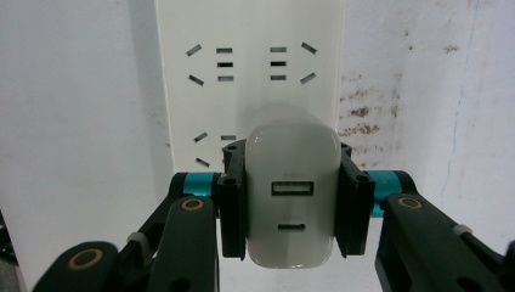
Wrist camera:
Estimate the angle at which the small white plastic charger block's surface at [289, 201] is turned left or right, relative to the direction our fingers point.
0°.

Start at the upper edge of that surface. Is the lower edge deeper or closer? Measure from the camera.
Deeper.

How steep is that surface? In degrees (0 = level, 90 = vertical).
3°.

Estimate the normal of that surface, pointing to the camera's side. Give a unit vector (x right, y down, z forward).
[0.01, 0.24, -0.97]

